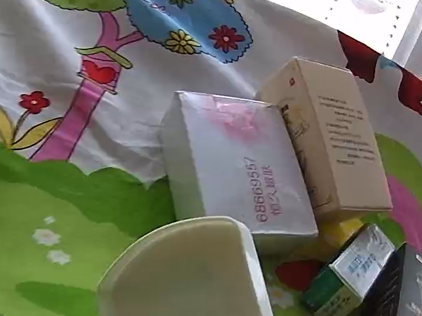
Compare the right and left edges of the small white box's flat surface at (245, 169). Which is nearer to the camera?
left
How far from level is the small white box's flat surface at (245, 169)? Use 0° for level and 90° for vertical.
27°
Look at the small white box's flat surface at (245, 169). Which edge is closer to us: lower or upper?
lower
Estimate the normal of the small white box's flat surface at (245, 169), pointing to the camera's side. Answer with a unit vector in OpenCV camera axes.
[0.37, -0.52, -0.77]
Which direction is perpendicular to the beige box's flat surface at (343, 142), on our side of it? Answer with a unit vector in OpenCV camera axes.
[0.37, -0.36, -0.85]
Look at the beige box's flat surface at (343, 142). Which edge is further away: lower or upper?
upper
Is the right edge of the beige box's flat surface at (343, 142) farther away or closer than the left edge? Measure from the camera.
farther away
